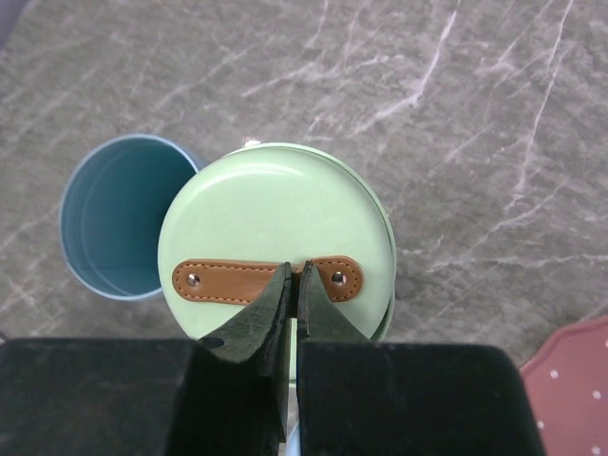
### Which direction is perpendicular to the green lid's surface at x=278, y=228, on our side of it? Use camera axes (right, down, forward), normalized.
x=-0.10, y=0.25, z=-0.96

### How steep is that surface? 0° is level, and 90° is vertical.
19 degrees

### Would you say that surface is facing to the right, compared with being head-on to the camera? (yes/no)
no

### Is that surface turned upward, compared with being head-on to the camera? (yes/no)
no

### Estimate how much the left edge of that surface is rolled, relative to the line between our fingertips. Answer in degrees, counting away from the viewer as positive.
4

